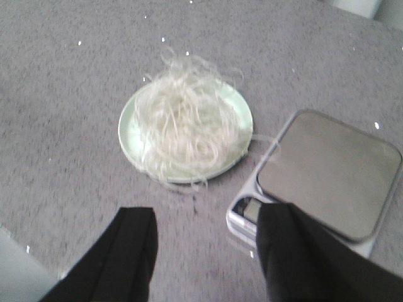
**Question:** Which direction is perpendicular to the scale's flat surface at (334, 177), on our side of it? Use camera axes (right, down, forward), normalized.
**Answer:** (-0.01, -0.50, -0.86)

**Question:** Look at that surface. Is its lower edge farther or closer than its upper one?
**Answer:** Closer

